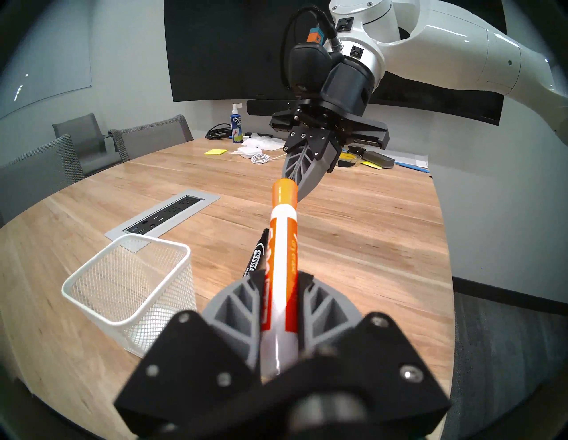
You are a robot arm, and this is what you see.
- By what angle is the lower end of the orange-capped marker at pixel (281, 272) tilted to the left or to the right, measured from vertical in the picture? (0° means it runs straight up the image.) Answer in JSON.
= {"direction": "left", "degrees": 3}
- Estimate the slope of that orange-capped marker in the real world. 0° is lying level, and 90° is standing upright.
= 16°
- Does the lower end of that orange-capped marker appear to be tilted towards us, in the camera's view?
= Yes
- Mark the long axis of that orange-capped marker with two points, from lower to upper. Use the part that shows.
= (277, 378) and (286, 178)
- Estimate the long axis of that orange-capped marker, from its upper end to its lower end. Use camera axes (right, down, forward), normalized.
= (-0.03, 0.75, -0.66)
